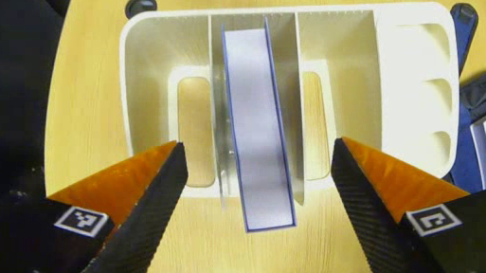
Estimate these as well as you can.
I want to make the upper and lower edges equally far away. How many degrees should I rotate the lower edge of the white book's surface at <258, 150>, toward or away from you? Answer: Turn it 6 degrees toward me
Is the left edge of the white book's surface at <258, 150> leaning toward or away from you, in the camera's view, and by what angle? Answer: 5 degrees toward
